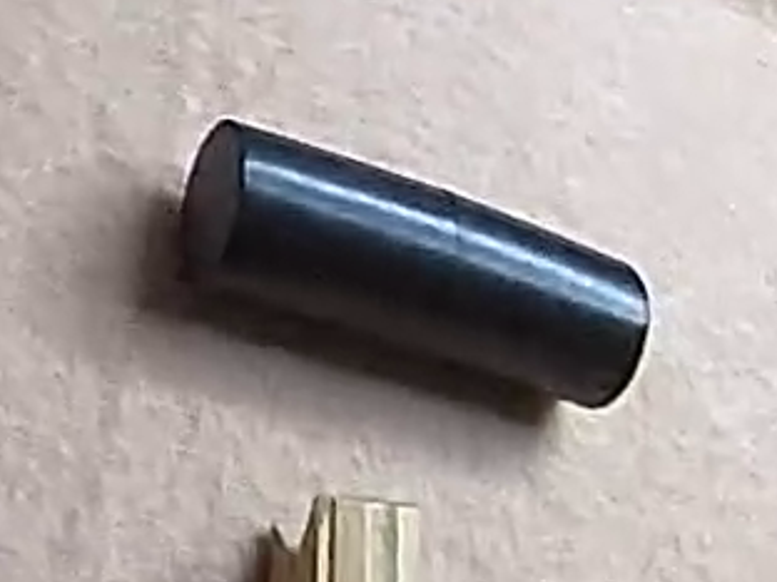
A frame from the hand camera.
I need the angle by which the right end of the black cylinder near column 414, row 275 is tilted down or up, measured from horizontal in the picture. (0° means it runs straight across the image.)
20 deg down

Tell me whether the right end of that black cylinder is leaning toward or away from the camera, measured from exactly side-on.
away

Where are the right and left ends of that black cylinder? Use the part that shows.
column 640, row 364 and column 182, row 194

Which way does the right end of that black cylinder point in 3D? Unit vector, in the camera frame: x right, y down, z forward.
(0.86, 0.27, 0.44)

